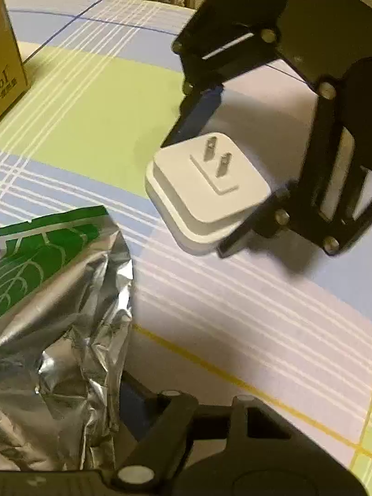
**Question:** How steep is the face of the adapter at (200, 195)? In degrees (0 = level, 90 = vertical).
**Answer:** 5 degrees

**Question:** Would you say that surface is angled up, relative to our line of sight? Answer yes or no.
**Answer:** Yes

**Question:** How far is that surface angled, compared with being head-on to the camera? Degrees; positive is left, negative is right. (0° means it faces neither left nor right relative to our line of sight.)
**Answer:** -9

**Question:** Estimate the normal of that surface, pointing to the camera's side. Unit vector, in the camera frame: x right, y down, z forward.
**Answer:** (0.10, -0.44, -0.89)

